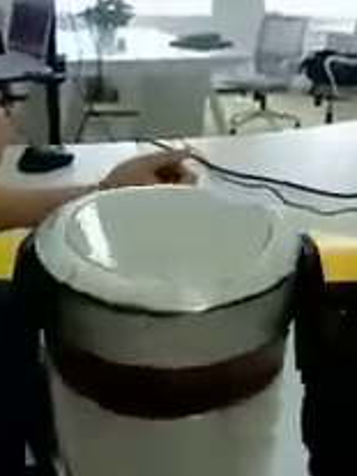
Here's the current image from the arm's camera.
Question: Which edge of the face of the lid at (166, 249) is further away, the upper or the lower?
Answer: Upper.

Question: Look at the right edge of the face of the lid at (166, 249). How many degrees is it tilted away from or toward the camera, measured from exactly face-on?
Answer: 3° away.

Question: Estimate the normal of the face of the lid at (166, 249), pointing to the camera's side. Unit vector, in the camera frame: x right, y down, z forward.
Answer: (0.04, -0.81, -0.59)

